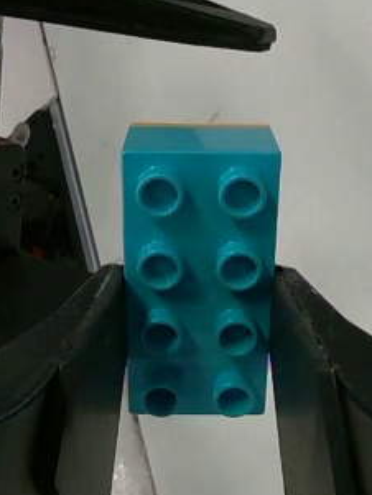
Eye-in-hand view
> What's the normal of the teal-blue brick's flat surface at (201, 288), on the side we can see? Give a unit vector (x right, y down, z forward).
(-0.03, 0.39, -0.92)
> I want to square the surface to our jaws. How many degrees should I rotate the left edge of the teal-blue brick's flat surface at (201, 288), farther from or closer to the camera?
0 deg
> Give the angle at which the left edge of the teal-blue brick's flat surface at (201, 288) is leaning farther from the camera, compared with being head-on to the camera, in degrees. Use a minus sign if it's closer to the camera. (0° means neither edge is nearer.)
0
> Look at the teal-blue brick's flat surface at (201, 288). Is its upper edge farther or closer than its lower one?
Closer
